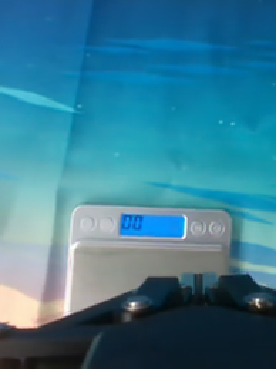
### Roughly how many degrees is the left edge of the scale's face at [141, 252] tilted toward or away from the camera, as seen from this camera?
1 deg toward.

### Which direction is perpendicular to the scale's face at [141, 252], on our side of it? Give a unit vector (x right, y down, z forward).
[0.01, -0.01, -1.00]

